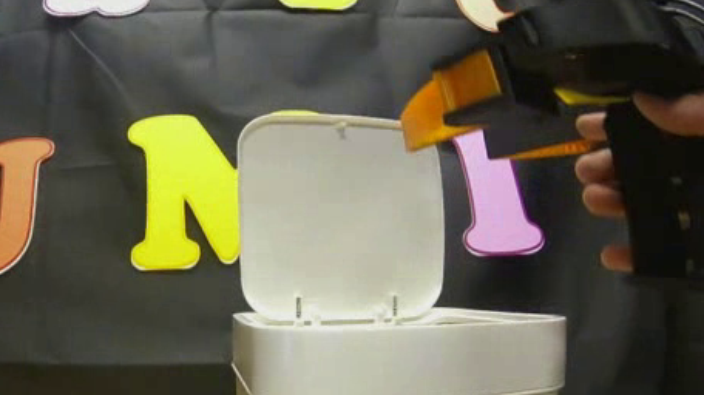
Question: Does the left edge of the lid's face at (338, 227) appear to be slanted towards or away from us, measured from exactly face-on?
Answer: Towards

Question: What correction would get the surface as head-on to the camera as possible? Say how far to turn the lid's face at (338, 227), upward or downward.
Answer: Turn it 4° down

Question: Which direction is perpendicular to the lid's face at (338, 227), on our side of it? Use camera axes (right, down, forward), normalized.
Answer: (0.30, -0.13, -0.94)

